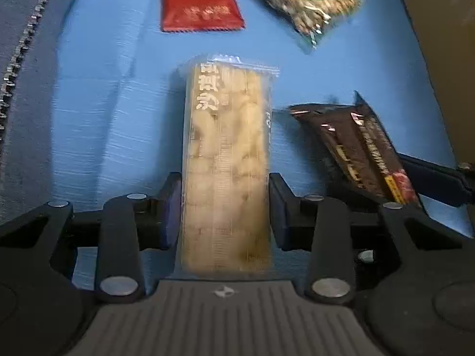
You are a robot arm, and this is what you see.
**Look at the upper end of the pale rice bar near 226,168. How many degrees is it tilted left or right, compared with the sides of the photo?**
3 degrees right

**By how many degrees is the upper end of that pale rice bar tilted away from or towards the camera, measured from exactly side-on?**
22 degrees away

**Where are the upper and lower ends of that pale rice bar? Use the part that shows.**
231,58 and 220,278

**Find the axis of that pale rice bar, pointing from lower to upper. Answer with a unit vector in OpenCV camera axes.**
[0.03, -0.95, 0.32]

